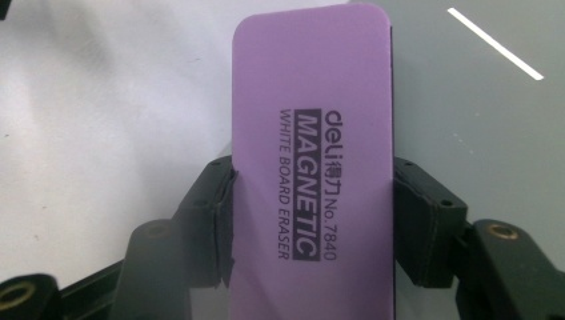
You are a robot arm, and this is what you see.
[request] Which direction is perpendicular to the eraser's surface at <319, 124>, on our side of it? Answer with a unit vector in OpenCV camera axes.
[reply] (-0.17, -0.15, -0.97)
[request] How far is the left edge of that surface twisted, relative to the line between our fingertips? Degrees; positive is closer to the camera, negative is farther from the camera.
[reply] -10
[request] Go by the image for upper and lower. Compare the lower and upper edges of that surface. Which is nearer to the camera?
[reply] The lower edge
